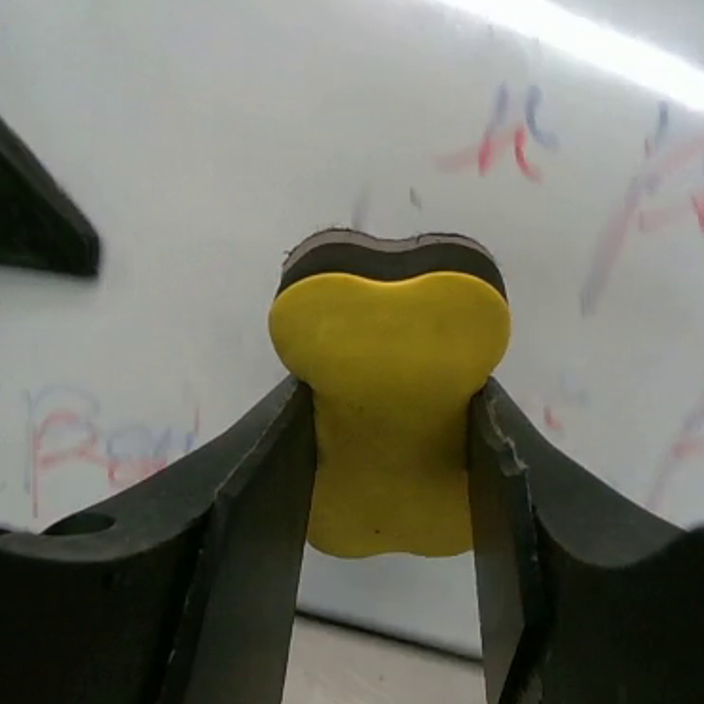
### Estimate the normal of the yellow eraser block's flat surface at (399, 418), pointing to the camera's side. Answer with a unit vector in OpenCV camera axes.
(-0.05, 0.57, -0.82)

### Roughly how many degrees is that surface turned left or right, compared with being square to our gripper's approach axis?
2° right.

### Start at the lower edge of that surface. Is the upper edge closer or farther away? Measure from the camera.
Closer.

